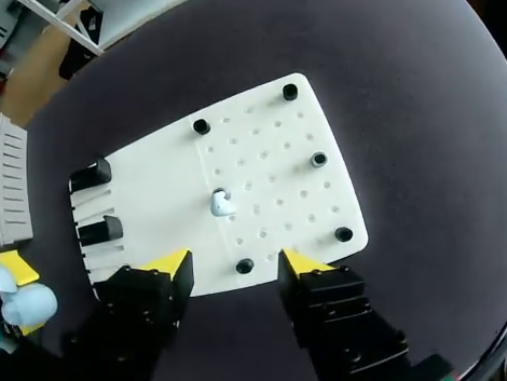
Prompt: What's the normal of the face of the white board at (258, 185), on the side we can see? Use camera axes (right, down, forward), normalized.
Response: [-0.16, -0.05, -0.99]

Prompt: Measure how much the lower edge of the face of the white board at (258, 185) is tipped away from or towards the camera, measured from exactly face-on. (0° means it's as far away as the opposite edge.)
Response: 4 degrees towards

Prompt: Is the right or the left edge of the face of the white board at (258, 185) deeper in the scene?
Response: left

